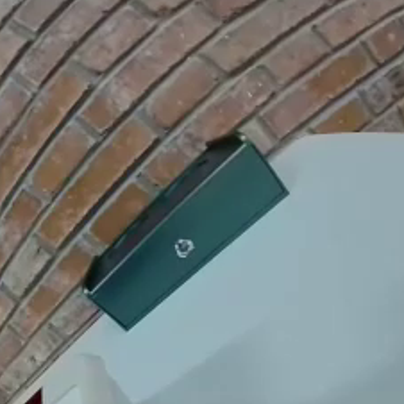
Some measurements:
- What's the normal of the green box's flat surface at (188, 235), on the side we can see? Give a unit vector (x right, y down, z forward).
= x=0.19, y=0.07, z=-0.98
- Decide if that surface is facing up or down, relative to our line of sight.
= Down.
